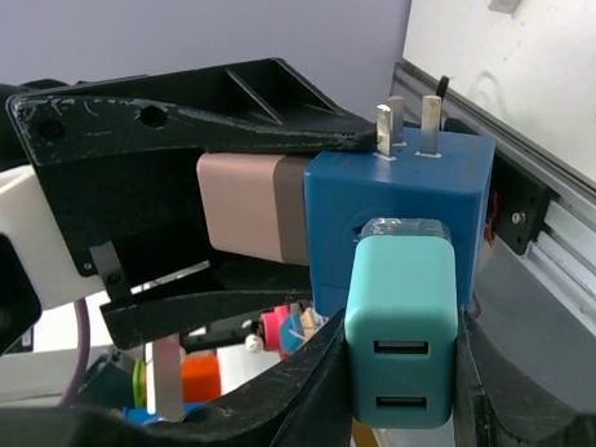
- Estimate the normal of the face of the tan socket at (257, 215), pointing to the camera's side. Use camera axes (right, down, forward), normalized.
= x=-0.44, y=0.48, z=-0.76
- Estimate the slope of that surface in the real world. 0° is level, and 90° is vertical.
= 54°
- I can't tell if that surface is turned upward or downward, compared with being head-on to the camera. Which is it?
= Down
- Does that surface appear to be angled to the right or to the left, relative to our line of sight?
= Left
